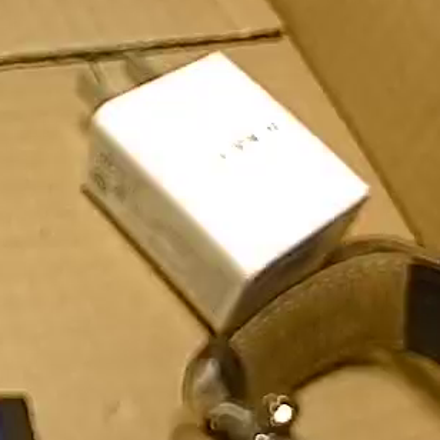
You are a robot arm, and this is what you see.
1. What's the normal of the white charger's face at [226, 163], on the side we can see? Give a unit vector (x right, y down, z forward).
x=0.24, y=-0.62, z=-0.75
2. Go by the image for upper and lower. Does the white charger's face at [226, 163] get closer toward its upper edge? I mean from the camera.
Nope
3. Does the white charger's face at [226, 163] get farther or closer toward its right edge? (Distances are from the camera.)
Farther
